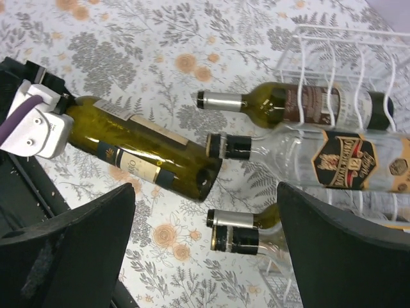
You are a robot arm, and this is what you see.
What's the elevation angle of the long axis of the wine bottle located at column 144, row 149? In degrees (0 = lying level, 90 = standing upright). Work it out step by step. Ends: right column 213, row 182; left column 64, row 112
Axis, left to right (right, down, forward): [0.91, 0.42, -0.06]
Up: [-0.02, -0.13, -0.99]
Result: 1 deg
